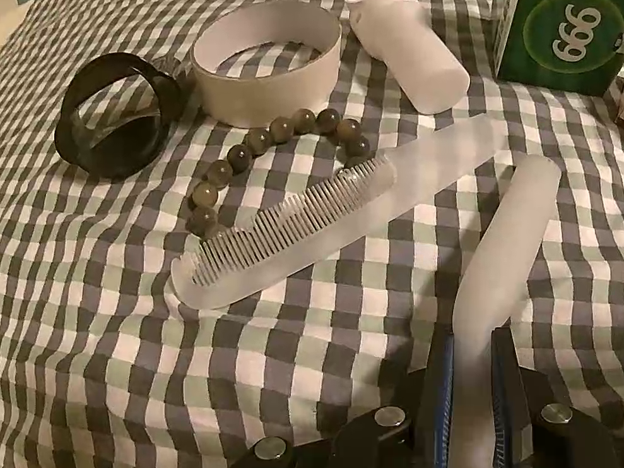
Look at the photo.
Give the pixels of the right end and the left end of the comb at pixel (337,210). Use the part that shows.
(503,130) and (180,301)
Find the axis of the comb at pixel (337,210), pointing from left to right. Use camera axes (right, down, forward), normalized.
(0.87, -0.46, 0.19)
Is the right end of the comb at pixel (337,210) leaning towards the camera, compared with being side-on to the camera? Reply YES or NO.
NO
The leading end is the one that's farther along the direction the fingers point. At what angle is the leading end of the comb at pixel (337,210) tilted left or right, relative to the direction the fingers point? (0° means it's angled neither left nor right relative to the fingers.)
Right by 50°.
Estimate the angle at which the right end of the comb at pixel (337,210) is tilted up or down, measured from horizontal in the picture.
Up by 28°.
